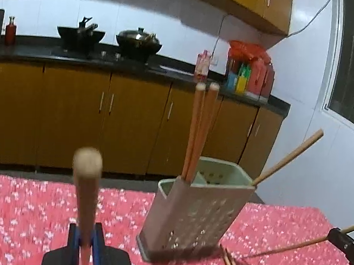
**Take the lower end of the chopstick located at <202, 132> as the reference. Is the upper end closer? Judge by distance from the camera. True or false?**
True

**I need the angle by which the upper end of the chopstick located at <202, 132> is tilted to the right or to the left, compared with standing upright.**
4 deg to the left

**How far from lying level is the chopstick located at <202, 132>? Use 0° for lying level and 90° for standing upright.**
62 deg

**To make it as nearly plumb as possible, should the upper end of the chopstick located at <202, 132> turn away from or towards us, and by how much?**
Turn it 28 deg away from us

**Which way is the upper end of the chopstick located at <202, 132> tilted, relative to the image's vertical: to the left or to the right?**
To the right

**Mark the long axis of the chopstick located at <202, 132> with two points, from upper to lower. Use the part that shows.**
<214, 82> and <187, 182>

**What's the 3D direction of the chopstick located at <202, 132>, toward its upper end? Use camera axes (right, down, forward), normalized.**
x=0.13, y=-0.70, z=-0.70

